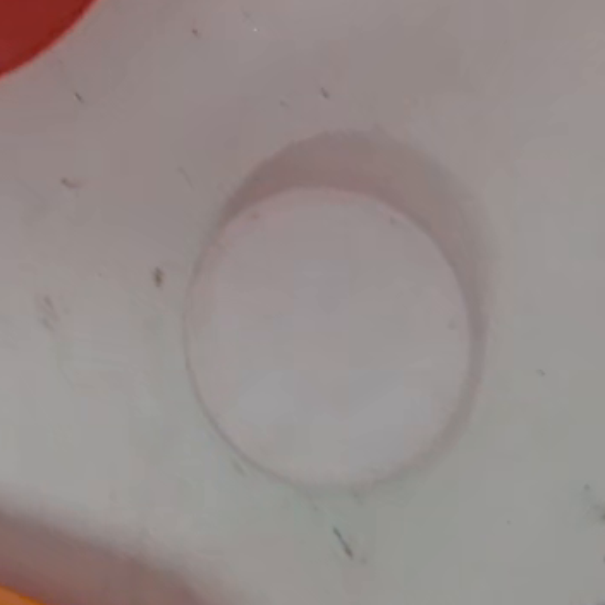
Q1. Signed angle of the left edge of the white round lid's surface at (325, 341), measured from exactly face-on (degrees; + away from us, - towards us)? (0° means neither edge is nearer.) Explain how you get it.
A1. Normal (right, down, forward): [-0.14, -0.20, -0.97]
Result: 7

